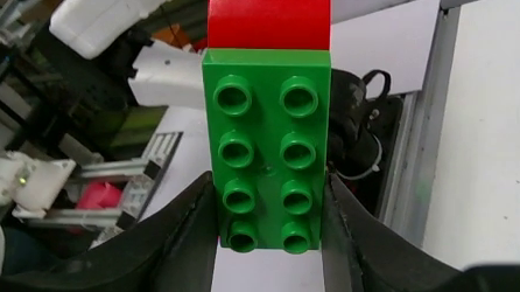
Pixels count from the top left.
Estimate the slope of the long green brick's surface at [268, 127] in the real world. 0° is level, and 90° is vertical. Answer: 75°
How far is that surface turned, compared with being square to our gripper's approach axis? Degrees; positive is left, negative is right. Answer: 2
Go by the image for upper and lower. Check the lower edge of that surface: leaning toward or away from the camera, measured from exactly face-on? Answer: away from the camera
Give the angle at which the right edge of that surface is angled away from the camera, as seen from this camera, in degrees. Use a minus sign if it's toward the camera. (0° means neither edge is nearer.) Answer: -5
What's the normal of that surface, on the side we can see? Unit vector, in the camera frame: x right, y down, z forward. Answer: x=-0.10, y=0.53, z=-0.84
